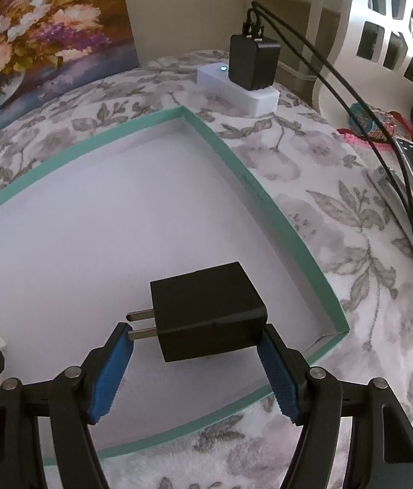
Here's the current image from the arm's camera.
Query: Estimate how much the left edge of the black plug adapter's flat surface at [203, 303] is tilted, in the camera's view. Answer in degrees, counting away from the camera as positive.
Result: 5
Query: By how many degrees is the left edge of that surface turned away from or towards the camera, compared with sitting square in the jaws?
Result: away from the camera by 6 deg
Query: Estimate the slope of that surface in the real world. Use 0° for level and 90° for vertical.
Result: 31 deg
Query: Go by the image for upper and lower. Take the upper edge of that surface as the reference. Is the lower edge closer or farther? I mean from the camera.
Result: closer
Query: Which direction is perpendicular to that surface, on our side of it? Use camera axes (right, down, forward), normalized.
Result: x=-0.07, y=-0.84, z=-0.54
